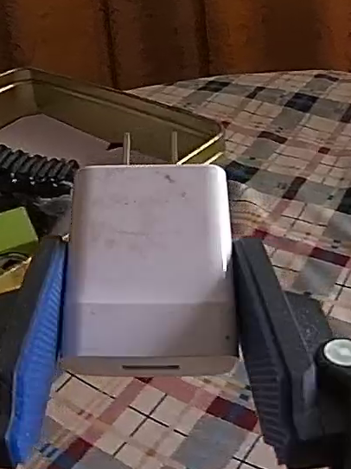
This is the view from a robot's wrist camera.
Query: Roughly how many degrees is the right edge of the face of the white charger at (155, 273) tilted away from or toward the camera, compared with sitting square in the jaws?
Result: away from the camera by 1°
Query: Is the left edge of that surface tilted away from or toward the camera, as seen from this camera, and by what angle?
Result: toward the camera by 2°
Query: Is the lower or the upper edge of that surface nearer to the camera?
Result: the lower edge
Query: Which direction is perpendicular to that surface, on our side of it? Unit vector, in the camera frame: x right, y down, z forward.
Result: (0.07, -0.42, -0.90)
